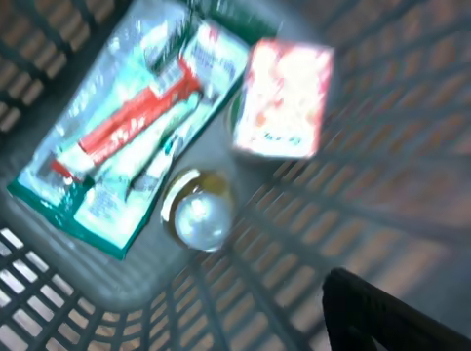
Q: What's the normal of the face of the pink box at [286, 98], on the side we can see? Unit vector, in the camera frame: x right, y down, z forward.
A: [0.13, 0.14, -0.98]
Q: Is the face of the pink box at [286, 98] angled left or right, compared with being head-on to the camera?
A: right
